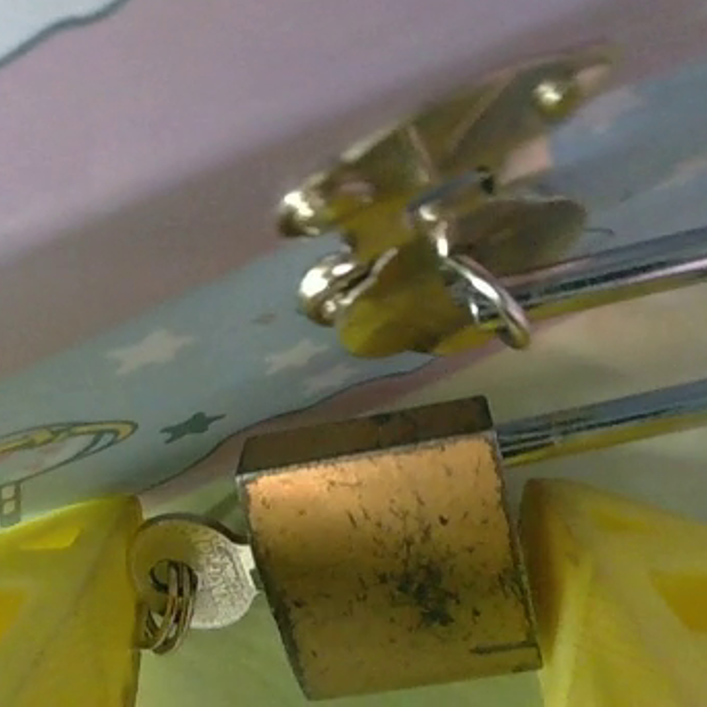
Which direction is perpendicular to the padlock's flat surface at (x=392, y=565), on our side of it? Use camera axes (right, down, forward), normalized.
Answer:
x=-0.03, y=0.35, z=-0.94
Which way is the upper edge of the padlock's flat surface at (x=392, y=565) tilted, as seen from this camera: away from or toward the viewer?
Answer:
Toward the viewer.
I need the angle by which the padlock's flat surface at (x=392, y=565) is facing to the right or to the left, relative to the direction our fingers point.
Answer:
To the left by 4 degrees.
